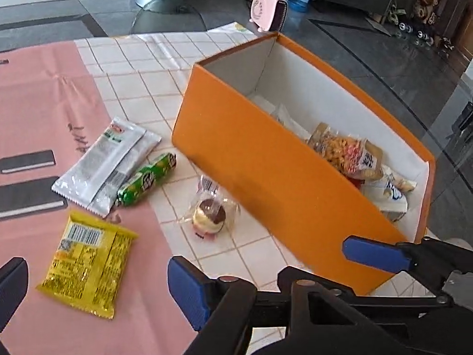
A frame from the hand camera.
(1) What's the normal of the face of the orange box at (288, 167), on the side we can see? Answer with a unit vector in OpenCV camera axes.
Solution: x=-0.54, y=0.44, z=-0.71
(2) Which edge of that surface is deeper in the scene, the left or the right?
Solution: The left edge.
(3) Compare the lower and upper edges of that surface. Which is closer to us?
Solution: The upper edge.
